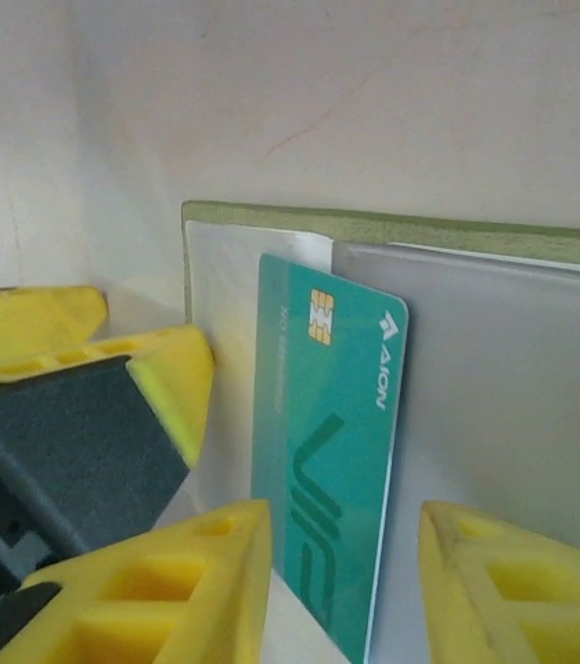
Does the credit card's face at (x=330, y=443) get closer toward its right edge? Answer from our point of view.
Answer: yep
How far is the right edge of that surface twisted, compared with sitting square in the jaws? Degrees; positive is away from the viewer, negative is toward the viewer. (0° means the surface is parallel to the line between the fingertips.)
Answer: -47
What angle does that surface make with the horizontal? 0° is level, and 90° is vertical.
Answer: 2°
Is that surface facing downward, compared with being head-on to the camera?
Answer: yep
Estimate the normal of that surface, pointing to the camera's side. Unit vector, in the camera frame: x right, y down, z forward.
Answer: x=-0.80, y=0.15, z=-0.58
